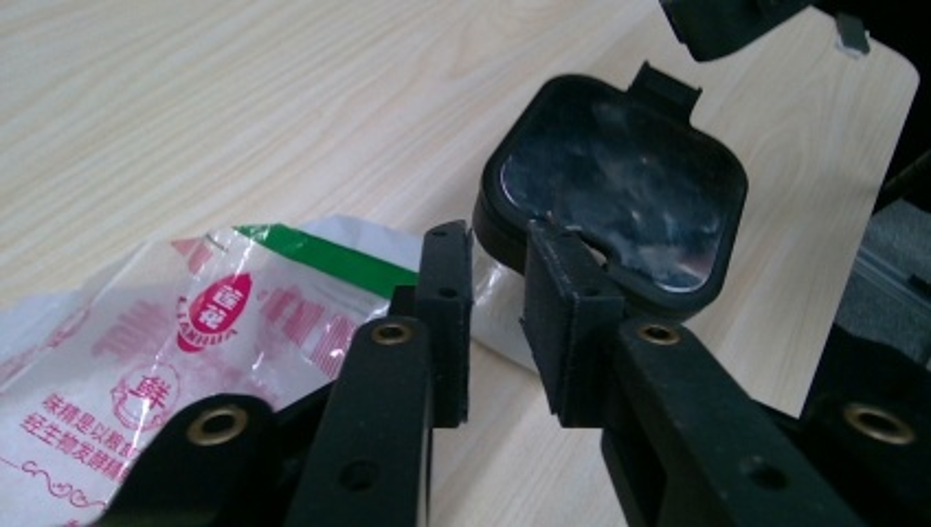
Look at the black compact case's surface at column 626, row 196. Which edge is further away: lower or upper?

The upper edge

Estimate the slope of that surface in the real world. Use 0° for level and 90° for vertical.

0°

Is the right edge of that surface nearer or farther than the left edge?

Farther

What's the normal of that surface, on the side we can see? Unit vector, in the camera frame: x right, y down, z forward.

(0.16, -0.48, -0.86)

